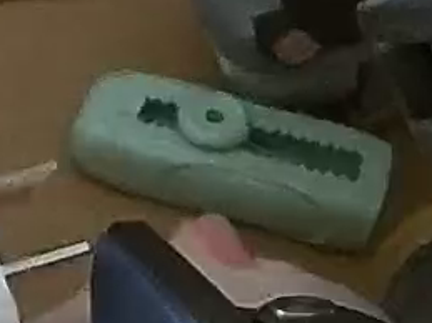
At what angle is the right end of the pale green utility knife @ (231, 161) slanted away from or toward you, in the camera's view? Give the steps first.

Ends: right (389, 205); left (73, 116)
Axis, left to right (right, down, forward): [0.96, 0.28, -0.06]
Result: 3° toward

